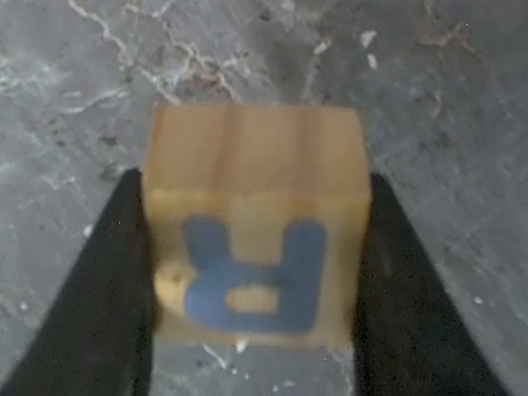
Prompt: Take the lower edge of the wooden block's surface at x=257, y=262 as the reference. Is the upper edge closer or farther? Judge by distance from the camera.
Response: closer

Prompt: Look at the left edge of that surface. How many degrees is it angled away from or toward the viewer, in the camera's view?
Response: 3° away from the viewer

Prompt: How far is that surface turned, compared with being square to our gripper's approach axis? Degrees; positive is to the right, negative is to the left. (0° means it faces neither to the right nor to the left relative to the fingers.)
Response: -1

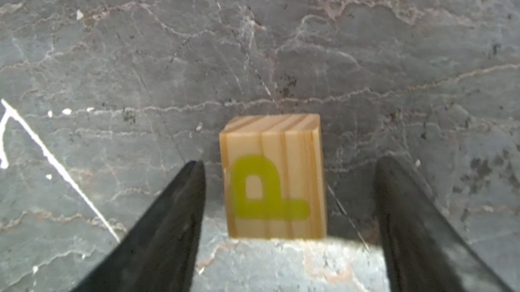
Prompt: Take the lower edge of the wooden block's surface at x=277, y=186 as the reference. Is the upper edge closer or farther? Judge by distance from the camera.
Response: closer

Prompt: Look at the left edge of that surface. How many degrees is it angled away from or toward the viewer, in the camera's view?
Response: 11° away from the viewer

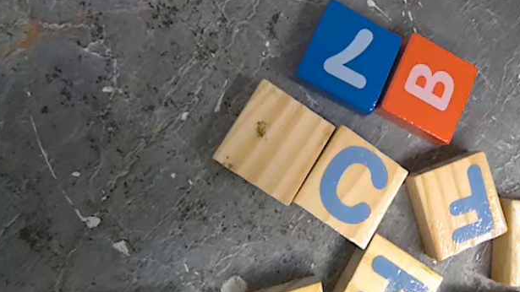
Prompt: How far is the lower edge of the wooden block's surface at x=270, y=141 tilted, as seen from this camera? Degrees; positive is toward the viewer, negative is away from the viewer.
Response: 2

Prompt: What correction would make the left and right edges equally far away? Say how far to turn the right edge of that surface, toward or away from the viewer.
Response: turn it 3° toward the viewer

